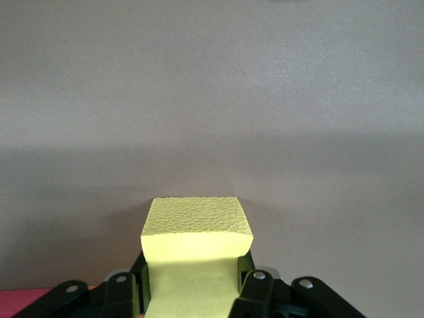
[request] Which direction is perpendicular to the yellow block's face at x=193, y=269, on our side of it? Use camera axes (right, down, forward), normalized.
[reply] x=0.08, y=0.08, z=-0.99
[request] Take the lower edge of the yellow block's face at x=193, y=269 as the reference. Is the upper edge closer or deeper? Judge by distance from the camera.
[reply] Closer
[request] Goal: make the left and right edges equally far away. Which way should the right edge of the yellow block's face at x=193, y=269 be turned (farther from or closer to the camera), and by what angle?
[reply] Turn it closer to the camera by 1 deg
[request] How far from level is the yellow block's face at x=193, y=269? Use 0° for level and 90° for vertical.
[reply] 5 deg
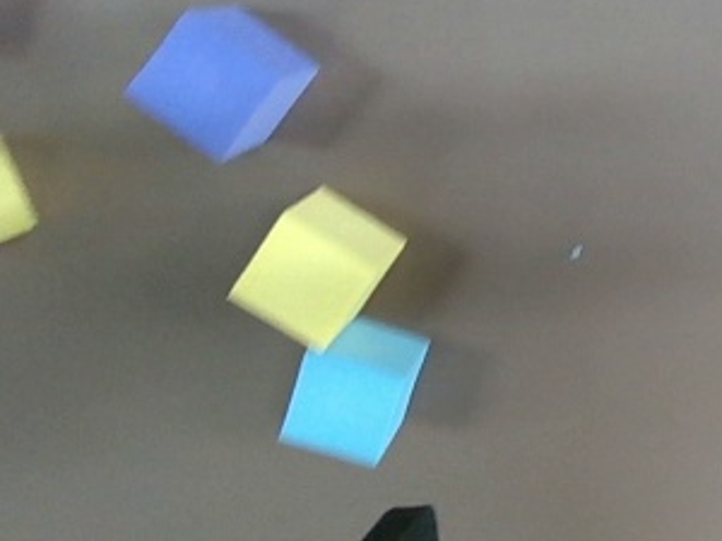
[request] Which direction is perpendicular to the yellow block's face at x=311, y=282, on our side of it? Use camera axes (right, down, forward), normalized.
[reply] x=-0.31, y=0.33, z=-0.89
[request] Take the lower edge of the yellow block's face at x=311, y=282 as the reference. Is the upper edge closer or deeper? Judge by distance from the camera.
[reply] Closer
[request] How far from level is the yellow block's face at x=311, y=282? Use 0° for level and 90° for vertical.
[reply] 1 deg
